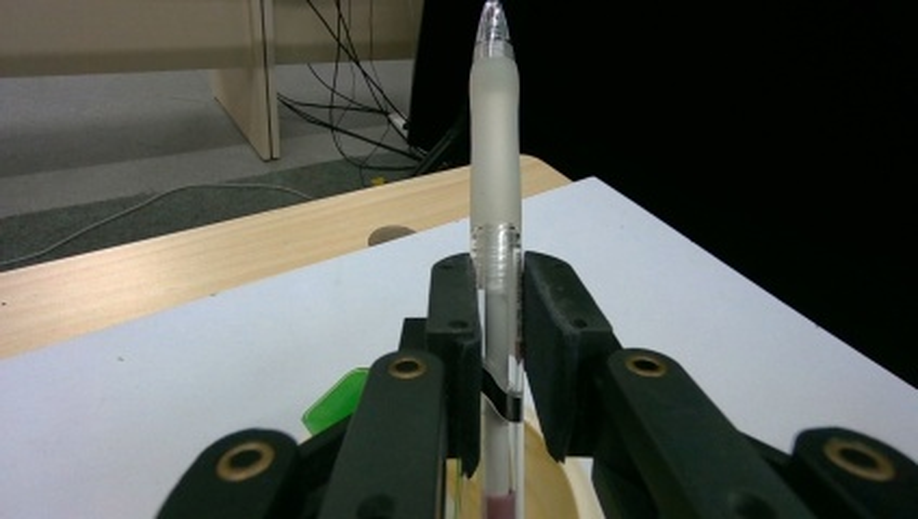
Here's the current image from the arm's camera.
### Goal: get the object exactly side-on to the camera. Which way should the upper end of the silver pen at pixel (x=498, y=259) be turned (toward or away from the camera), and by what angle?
Turn it 8° toward the camera

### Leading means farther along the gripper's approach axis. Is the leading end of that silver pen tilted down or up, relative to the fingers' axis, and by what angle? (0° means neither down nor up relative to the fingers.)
65° up

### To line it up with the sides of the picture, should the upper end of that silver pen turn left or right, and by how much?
Turn it 1° right

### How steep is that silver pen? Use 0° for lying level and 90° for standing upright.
42°

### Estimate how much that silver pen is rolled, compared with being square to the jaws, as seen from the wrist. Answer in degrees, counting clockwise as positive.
-1

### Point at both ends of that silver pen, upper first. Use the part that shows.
(x=492, y=0) and (x=504, y=518)

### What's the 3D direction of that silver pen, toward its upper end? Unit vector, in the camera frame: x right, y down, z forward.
[-0.02, -0.99, 0.11]

